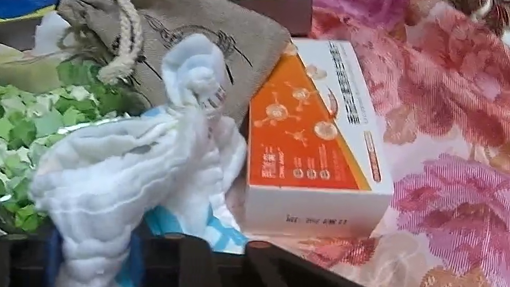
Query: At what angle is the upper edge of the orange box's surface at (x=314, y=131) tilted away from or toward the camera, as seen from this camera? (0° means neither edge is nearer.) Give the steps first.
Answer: Normal (right, down, forward): [0.09, -0.66, -0.74]
Result: 45 deg away
